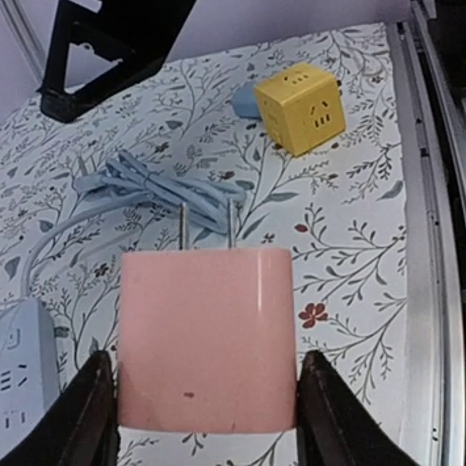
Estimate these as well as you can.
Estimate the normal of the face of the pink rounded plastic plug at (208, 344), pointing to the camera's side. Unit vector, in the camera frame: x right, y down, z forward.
x=-0.11, y=-0.25, z=-0.96

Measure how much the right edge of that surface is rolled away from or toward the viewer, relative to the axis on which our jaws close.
toward the viewer by 9°

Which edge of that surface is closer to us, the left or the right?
the right edge

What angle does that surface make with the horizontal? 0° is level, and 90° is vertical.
33°

